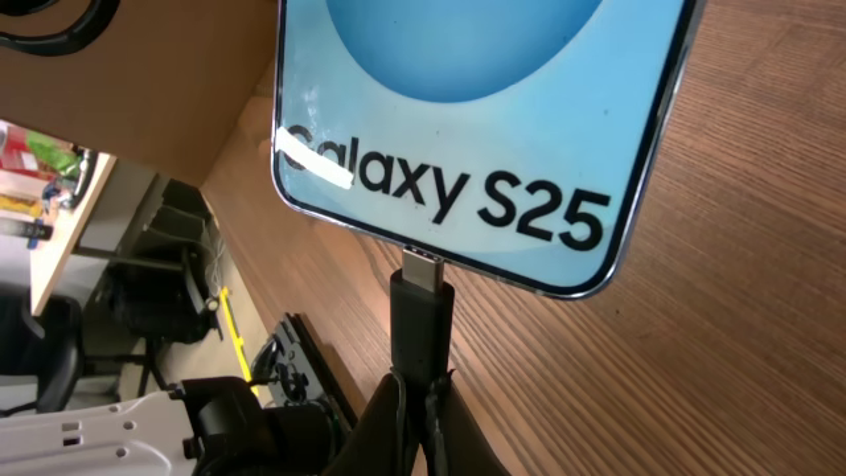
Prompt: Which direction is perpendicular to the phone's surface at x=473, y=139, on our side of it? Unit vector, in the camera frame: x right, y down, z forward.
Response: x=-0.49, y=0.16, z=-0.86

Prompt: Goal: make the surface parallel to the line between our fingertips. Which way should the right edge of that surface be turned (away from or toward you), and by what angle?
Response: Turn it 29° away from me.

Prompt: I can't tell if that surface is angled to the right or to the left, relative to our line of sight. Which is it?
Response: Left.

